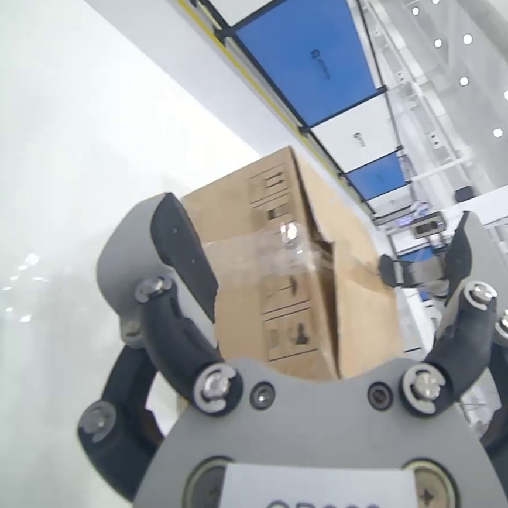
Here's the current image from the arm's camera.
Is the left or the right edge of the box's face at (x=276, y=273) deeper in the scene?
Left.
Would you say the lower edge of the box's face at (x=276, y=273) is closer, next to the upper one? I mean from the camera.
Yes.
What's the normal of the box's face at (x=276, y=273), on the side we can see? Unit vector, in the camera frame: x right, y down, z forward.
(-0.56, -0.20, -0.80)
